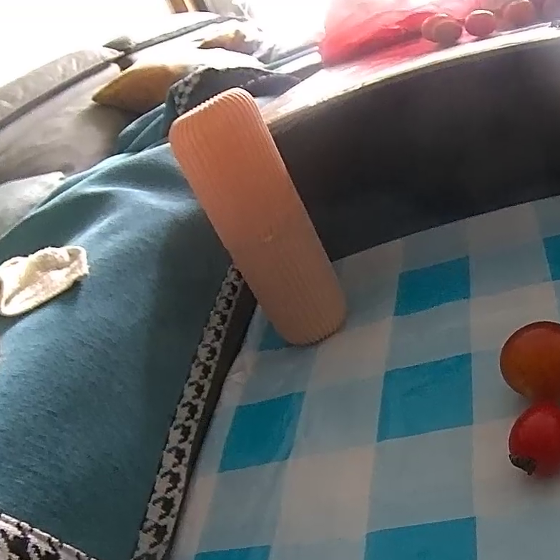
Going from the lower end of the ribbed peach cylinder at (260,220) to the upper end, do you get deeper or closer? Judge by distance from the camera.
Closer
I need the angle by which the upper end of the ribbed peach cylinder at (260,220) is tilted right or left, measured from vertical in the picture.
28 degrees left
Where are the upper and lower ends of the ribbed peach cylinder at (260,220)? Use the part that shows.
(201,103) and (324,337)
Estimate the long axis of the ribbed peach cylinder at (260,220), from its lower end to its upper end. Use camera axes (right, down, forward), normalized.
x=-0.46, y=-0.79, z=-0.40
